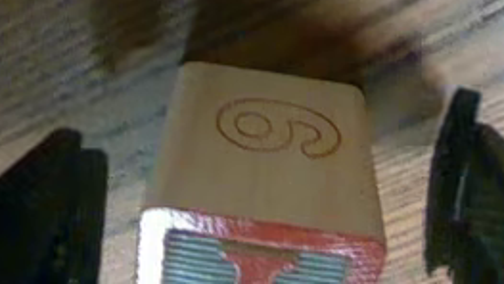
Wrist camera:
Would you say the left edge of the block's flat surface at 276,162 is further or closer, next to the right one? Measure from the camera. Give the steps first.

Normal (right, down, forward): [0.13, -0.72, -0.68]
Result: closer

